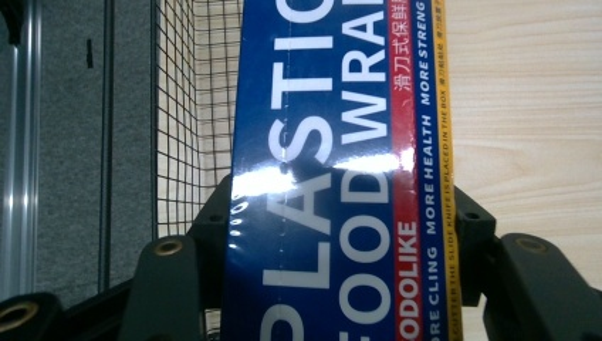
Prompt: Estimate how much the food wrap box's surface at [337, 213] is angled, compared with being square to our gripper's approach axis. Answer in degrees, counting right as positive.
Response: -6

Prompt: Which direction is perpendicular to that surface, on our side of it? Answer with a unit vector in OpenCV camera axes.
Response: x=-0.09, y=-0.21, z=-0.97

